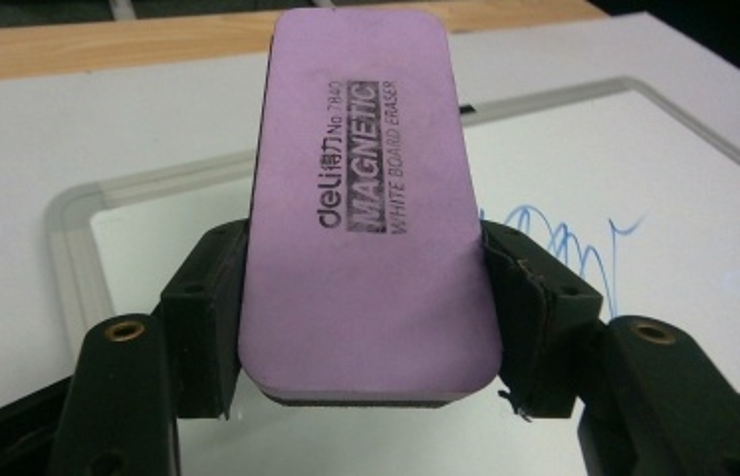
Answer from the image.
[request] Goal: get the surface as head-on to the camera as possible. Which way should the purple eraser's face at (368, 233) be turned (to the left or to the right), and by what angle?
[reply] Turn it to the left by 7°
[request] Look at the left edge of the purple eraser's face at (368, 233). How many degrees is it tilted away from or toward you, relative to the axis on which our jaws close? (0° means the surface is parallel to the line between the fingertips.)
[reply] Toward me by 1°
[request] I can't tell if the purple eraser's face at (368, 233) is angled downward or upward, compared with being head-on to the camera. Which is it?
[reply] Upward
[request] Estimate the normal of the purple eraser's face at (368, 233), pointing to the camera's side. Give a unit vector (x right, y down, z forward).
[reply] x=0.12, y=-0.43, z=-0.90
